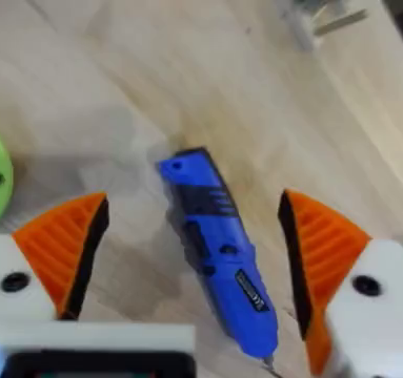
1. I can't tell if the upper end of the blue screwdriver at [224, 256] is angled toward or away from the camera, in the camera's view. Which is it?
Toward the camera
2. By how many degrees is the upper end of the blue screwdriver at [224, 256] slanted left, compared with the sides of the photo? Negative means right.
22
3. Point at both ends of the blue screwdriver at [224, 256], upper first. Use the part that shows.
[182, 151] and [272, 376]
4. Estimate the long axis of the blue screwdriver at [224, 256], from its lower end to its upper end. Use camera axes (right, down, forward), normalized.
x=-0.36, y=-0.90, z=-0.23
